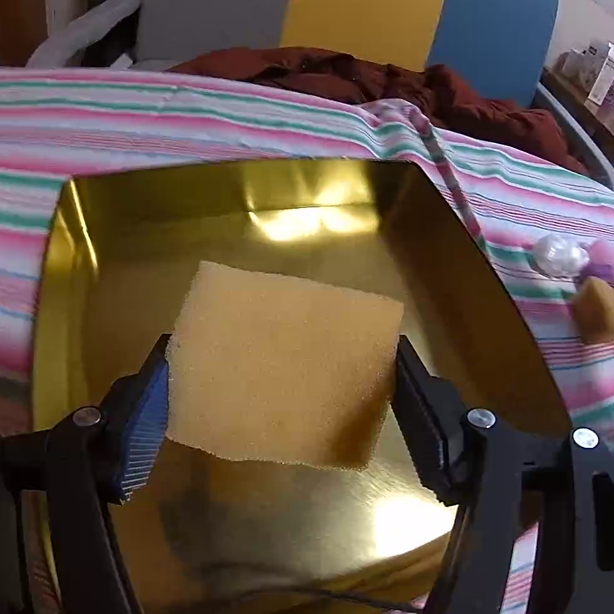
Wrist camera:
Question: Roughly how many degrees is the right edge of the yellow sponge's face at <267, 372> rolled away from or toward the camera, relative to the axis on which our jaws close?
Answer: 0 deg.

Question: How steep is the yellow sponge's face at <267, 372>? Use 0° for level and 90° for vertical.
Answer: 10 deg.

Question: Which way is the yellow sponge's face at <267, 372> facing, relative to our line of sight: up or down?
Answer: Up.

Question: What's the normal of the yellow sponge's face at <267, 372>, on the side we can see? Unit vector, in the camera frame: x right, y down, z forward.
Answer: (0.08, -0.44, -0.90)

